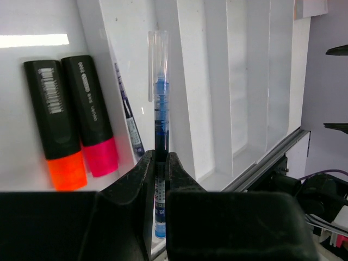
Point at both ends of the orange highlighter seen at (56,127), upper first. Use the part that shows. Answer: (39,60) and (73,190)
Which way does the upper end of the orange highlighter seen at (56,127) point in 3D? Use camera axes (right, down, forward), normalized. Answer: [-0.10, -0.96, -0.28]
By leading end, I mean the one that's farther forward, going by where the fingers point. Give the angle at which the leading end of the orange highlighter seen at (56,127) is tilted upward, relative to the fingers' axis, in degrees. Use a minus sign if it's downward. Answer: 56
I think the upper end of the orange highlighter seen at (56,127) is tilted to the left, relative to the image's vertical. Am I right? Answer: yes
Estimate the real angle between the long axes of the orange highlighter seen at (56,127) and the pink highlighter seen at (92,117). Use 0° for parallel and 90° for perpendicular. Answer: 0 degrees
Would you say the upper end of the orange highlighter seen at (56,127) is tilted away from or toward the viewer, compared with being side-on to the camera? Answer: toward
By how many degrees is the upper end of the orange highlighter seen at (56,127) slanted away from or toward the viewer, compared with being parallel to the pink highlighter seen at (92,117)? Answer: 0 degrees
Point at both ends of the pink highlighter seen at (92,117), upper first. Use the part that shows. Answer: (79,55) and (105,175)
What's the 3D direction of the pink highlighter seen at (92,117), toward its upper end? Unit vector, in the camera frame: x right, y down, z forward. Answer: [-0.11, -0.95, -0.28]
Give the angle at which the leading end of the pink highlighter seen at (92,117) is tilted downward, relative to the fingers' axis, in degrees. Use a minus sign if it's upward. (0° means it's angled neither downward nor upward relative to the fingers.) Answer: -56
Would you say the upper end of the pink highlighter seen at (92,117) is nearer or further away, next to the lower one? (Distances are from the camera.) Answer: nearer
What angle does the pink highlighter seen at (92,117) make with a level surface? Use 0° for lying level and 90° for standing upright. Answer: 1 degree
